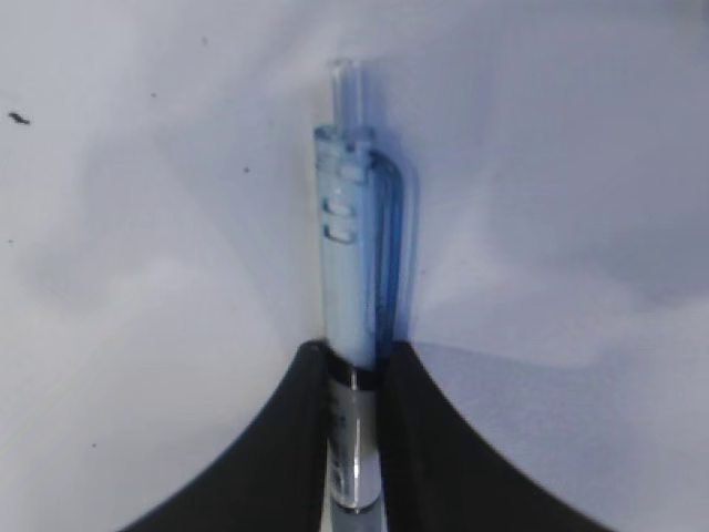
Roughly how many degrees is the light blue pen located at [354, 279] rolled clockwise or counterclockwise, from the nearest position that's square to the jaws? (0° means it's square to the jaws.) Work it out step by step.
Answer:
Ends: upper [353, 60]; lower [356, 512]
Axis, lower to upper (right, down, forward): [0.00, -0.94, -0.35]
Fingers: [-0.02, -0.45, 0.89]
Result: 0°
